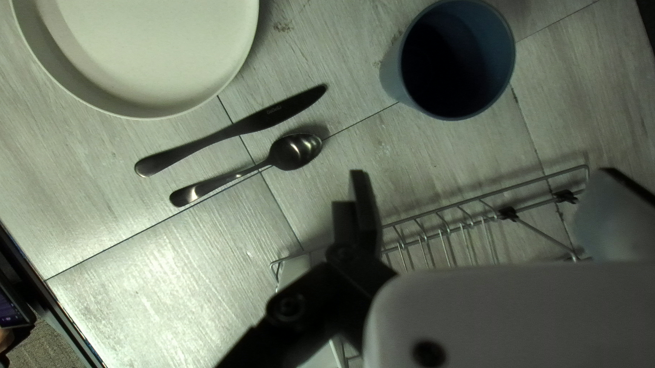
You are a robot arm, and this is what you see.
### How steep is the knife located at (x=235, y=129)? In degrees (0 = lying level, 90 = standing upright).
1°

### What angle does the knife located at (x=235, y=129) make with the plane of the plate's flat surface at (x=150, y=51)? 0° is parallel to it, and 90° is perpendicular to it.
1°

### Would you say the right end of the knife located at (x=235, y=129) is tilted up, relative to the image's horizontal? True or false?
True

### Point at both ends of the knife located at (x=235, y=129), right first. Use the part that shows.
(x=328, y=92) and (x=135, y=171)

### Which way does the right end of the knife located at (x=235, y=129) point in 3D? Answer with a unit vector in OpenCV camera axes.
[0.93, -0.36, -0.06]

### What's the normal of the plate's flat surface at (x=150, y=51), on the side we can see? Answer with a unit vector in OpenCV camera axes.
[0.03, 0.21, -0.98]

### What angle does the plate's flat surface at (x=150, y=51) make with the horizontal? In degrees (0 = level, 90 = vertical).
0°

